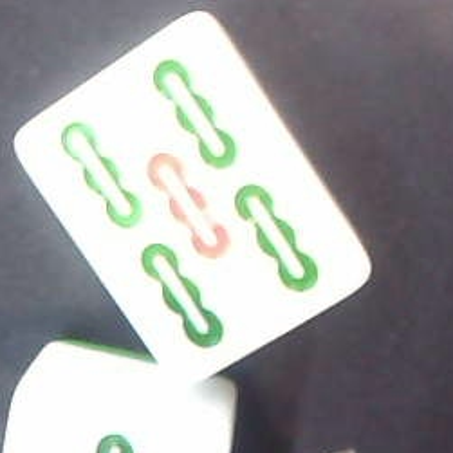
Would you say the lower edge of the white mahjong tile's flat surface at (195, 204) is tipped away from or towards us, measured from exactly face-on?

away

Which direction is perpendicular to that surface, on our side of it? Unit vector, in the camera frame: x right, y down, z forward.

x=-0.06, y=0.23, z=-0.97

